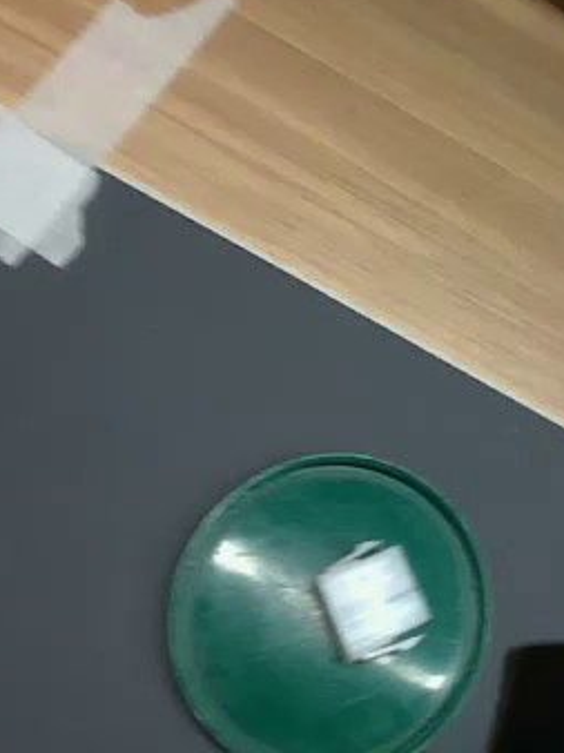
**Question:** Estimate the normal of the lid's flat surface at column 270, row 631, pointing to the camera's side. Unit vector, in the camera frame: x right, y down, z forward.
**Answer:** [0.09, -0.29, -0.95]

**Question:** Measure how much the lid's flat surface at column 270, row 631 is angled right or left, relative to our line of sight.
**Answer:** 5° right

